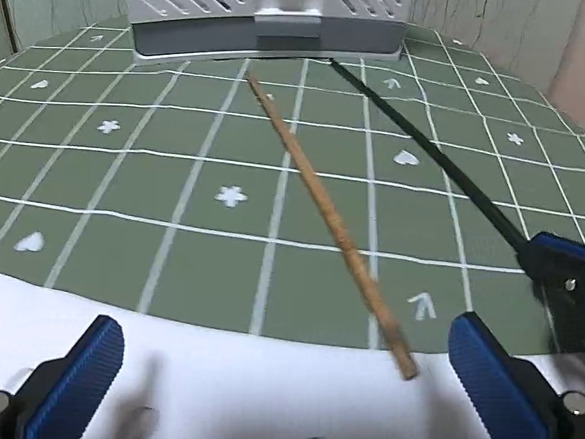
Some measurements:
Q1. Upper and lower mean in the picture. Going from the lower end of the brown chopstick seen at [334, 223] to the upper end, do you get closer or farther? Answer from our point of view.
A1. Farther

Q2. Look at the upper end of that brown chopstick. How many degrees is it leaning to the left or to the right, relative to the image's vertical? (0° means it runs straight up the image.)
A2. 28° to the left

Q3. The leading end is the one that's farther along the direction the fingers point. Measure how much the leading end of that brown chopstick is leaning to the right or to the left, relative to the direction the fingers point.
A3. 22° to the left

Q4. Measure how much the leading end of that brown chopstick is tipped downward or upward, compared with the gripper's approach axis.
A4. 33° upward

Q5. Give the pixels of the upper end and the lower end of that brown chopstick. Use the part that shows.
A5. [249, 71] and [413, 377]

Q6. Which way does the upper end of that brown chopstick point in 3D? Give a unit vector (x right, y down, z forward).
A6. x=-0.33, y=-0.72, z=0.60

